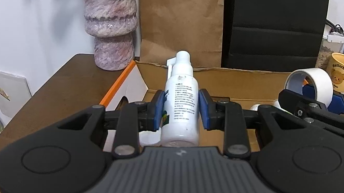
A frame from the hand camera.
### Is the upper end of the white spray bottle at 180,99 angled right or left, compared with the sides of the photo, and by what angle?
1 deg right

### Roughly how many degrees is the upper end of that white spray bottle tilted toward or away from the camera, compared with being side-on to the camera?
46 deg away

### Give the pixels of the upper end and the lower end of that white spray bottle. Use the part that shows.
180,50 and 179,147

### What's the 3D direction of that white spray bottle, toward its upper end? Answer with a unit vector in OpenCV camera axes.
x=0.04, y=-0.73, z=0.68

